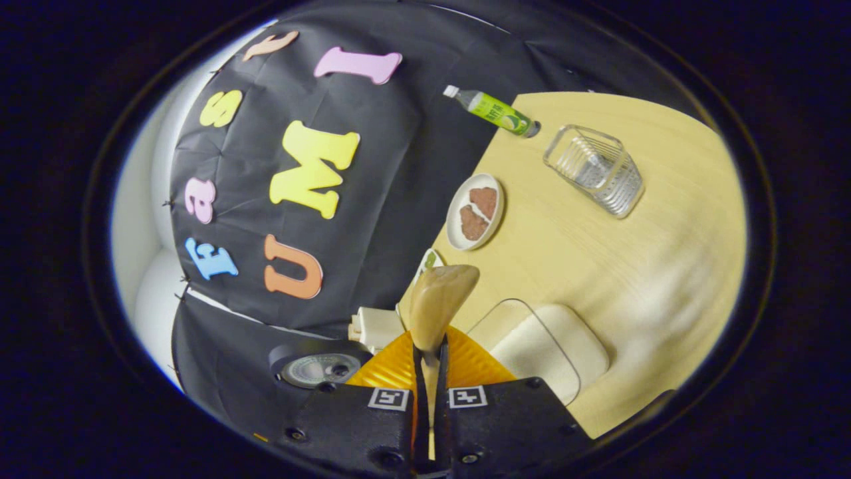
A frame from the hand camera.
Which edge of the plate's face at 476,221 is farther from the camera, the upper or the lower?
Upper
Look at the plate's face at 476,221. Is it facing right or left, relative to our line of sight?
Left
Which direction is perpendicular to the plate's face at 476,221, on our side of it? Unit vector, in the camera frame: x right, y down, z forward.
[-0.89, -0.23, -0.39]
